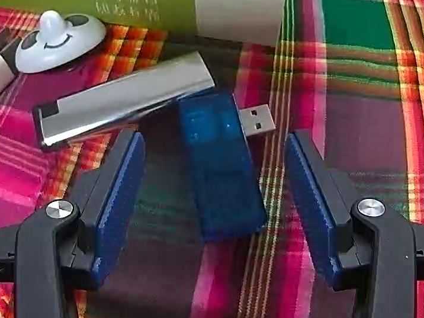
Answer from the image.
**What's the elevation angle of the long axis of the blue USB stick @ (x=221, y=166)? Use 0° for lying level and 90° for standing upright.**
1°.

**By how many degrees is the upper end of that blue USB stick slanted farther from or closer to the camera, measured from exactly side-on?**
22° farther from the camera.

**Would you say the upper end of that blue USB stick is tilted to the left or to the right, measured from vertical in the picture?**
To the left.

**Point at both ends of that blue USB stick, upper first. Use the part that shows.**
(x=204, y=93) and (x=238, y=238)

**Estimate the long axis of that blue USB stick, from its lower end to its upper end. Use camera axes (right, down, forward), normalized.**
[-0.20, -0.90, 0.38]

